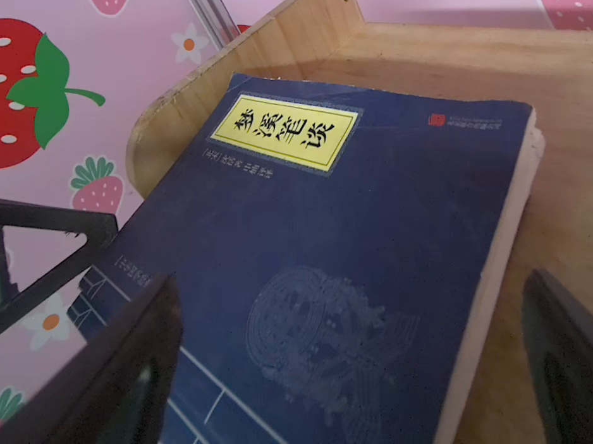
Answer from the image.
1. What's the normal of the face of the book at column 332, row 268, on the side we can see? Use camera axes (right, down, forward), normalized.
[-0.49, -0.49, -0.72]
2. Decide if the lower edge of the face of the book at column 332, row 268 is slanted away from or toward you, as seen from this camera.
Toward me.
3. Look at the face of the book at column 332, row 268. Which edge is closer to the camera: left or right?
The right edge.
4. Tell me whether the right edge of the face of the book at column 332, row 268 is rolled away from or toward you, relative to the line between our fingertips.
Toward me.
